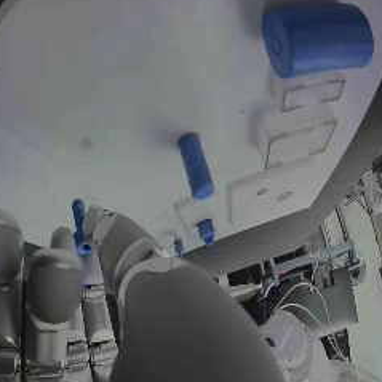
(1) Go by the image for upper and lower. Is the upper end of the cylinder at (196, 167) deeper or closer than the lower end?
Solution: deeper
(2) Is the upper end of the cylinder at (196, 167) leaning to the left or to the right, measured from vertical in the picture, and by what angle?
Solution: left by 18°
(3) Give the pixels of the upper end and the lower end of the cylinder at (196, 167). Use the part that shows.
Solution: (185, 135) and (205, 198)
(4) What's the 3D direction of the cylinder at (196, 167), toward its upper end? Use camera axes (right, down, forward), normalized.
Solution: [-0.30, -0.86, 0.41]
